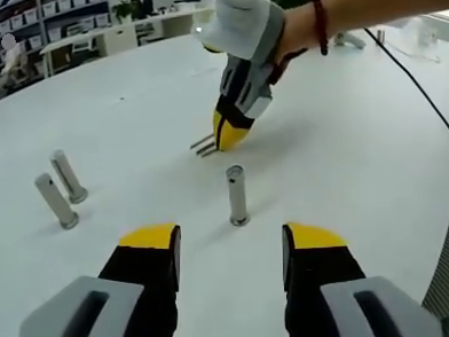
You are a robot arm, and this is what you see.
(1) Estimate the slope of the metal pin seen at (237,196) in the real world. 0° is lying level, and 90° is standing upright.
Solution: 89 degrees
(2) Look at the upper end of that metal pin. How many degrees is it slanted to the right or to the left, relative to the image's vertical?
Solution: to the left by 5 degrees
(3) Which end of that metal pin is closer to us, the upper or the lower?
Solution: the upper end
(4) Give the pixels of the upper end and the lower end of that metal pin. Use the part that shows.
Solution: (234,165) and (240,226)
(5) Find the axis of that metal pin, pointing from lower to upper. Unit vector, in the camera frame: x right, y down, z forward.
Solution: x=-0.09, y=-0.76, z=-0.64
